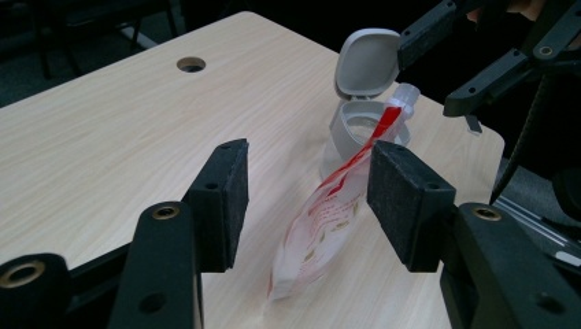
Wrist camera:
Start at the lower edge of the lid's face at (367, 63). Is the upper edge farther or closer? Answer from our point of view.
closer
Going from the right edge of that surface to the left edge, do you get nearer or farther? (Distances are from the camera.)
nearer
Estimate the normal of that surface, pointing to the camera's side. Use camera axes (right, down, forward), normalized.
[0.19, 0.77, -0.61]
